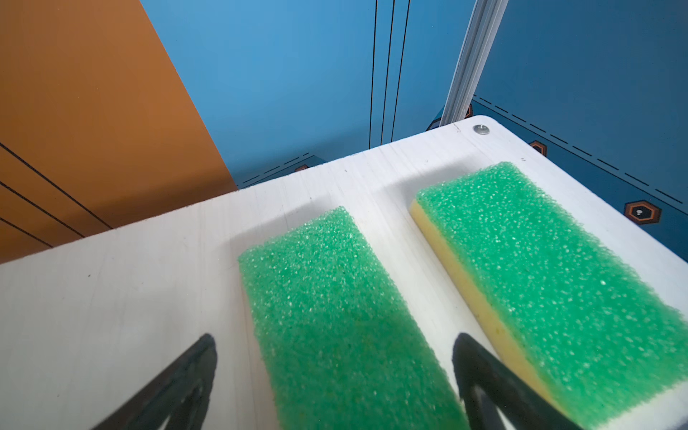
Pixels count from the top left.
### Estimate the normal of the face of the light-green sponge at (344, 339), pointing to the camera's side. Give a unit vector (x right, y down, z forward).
x=-0.07, y=-0.59, z=-0.80

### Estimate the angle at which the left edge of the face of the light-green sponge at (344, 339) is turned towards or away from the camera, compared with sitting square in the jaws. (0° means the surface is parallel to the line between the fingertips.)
6° away

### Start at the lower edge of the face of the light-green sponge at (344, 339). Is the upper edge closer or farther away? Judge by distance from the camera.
farther away

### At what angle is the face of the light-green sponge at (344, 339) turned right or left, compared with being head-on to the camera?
4° left

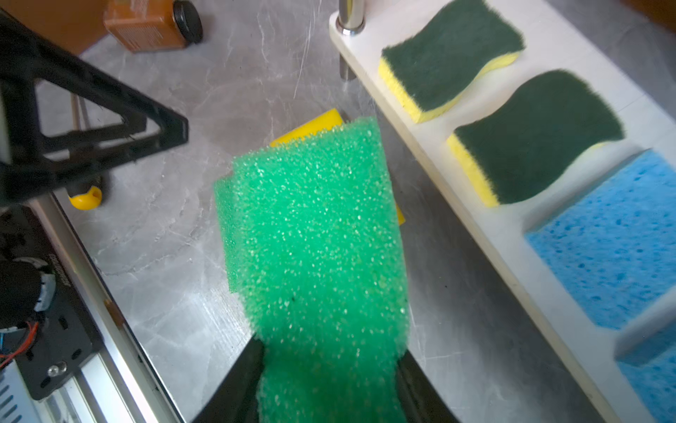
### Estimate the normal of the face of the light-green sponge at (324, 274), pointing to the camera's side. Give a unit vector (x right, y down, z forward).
x=-0.10, y=-0.22, z=-0.97

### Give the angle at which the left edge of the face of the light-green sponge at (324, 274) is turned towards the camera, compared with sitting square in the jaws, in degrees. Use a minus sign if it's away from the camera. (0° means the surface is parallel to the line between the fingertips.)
-8

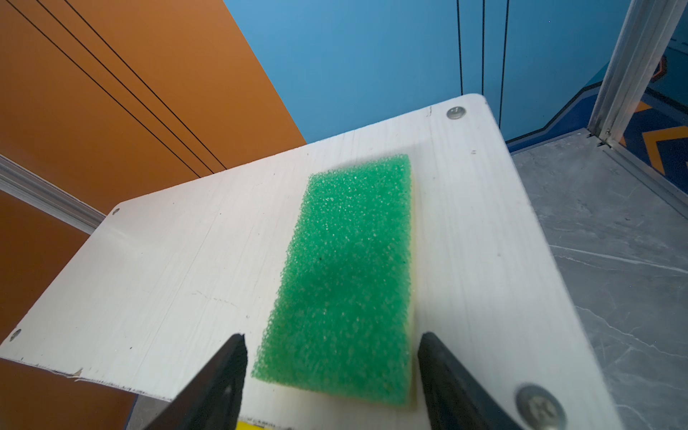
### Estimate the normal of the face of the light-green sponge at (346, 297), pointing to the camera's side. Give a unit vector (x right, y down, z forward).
x=-0.40, y=-0.57, z=-0.72

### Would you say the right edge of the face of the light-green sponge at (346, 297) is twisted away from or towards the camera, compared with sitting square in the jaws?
towards

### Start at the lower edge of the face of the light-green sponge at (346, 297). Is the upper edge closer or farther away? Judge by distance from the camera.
farther away

